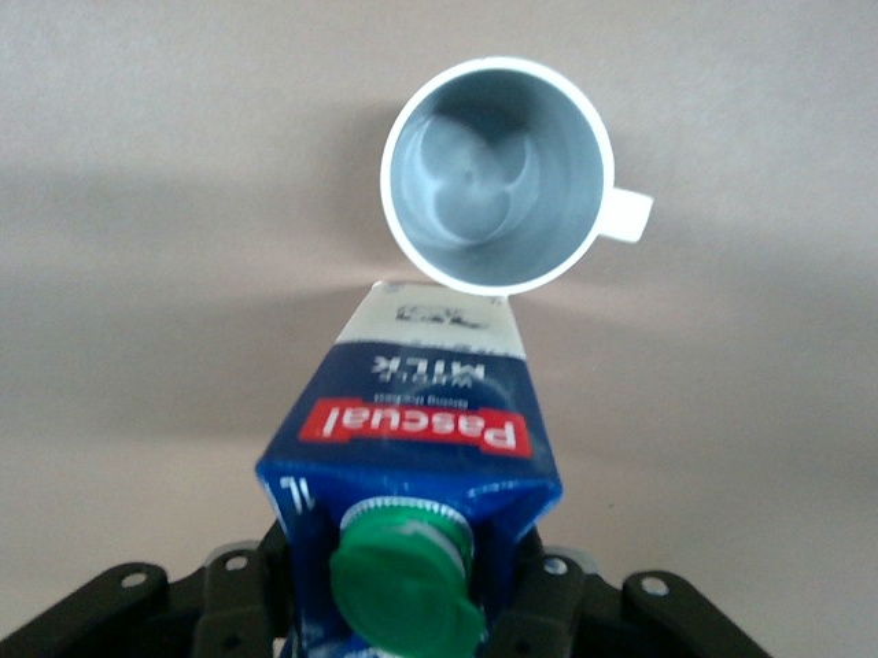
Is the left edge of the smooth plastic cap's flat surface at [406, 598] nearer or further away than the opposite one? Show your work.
Normal (right, down, forward): x=-0.16, y=0.28, z=-0.95
Result: further away

